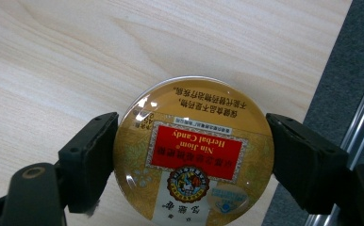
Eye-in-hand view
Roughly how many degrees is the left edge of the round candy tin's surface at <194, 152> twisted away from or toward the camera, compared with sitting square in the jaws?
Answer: toward the camera by 1°
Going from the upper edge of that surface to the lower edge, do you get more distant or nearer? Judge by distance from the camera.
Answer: more distant
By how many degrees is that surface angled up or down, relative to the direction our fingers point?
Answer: up by 12°
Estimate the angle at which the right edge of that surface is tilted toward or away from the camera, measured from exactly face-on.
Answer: away from the camera by 8°
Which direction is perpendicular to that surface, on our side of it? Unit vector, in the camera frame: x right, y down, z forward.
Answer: (0.07, 0.11, -0.99)
